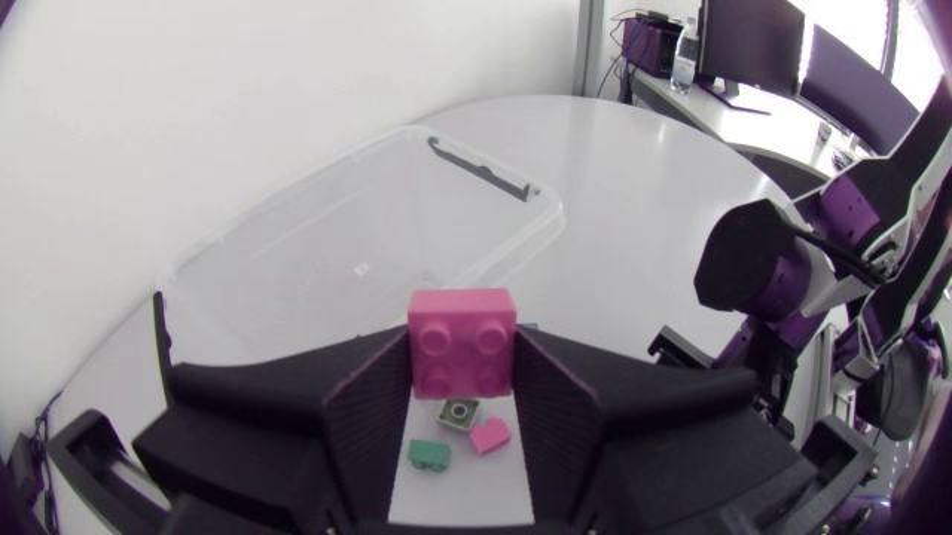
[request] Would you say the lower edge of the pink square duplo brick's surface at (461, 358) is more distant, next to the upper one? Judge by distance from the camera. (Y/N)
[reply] Y
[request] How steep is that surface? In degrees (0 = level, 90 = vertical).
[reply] 51°
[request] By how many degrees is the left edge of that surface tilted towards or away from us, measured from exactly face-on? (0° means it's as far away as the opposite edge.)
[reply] 1° towards
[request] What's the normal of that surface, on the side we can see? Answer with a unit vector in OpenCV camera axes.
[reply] (0.06, 0.18, -0.98)
